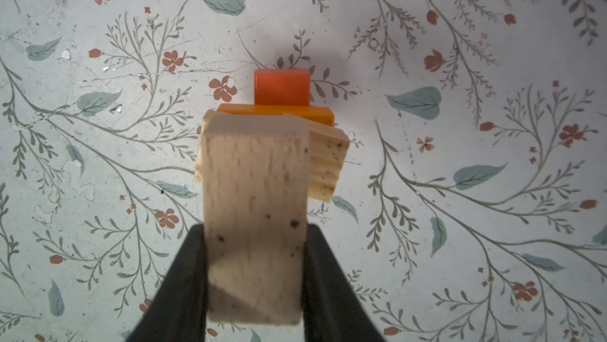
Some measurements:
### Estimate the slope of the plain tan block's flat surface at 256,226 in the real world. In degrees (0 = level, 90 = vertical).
3°.

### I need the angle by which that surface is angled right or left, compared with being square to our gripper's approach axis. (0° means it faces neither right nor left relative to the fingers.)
Left by 1°.

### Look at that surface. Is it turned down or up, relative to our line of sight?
Down.

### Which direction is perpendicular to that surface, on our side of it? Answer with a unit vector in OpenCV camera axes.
[0.15, 0.44, -0.88]

